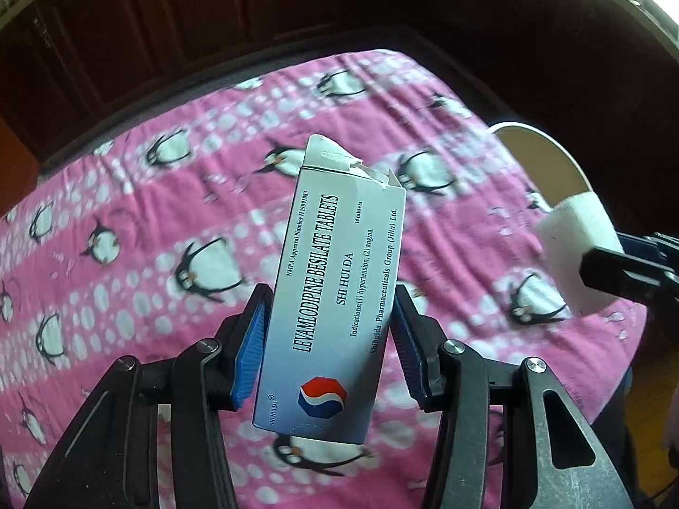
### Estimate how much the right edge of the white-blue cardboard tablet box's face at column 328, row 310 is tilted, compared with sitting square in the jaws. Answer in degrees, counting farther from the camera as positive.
3

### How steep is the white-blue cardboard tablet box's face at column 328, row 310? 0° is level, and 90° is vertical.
12°.

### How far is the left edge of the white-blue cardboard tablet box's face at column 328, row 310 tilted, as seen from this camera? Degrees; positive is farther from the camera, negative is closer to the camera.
-4

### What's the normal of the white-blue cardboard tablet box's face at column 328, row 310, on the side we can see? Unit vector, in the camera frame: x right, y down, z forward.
(0.10, -0.14, -0.98)

